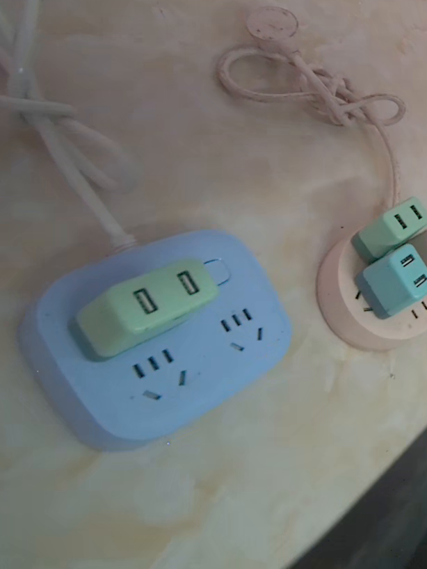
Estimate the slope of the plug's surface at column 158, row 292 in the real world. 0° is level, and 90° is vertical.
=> 1°
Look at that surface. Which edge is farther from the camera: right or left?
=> Right
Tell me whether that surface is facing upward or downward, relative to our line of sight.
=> Up
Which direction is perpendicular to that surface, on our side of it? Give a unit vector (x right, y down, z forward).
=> (0.33, -0.31, -0.89)
